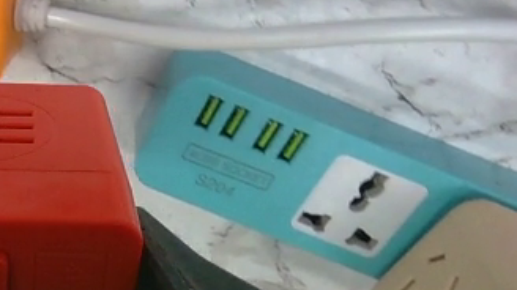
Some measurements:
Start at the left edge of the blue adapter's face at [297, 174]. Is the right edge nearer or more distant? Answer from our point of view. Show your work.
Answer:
Normal (right, down, forward): (0.13, 0.47, -0.88)
Result: More distant.
